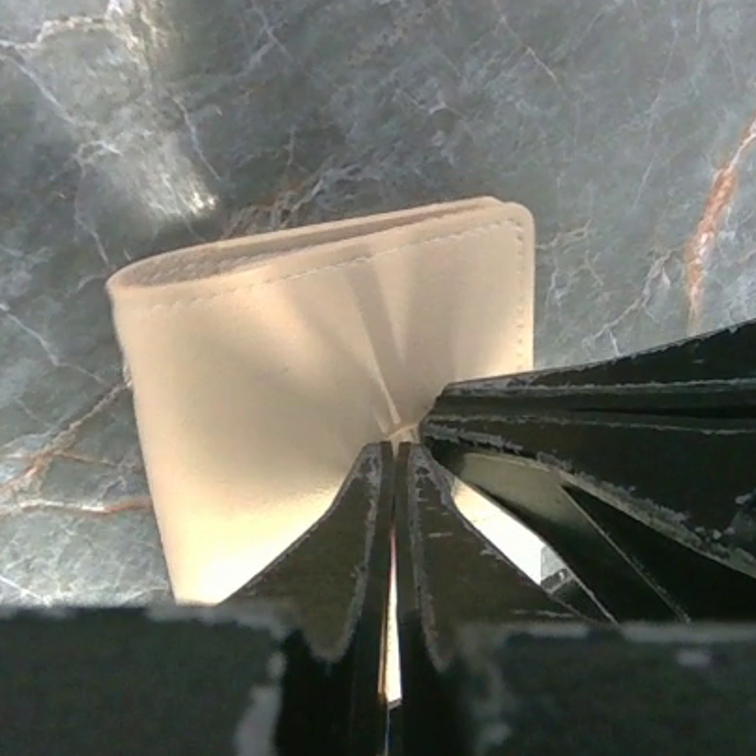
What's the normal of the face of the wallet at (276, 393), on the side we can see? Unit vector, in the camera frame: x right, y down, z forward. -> (0.37, 0.34, -0.86)
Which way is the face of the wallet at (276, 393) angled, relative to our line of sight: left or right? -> Right.
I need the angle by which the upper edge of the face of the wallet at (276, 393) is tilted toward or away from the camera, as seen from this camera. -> Toward by 22°.
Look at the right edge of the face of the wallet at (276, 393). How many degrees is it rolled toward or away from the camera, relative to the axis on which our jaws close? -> Away by 23°.
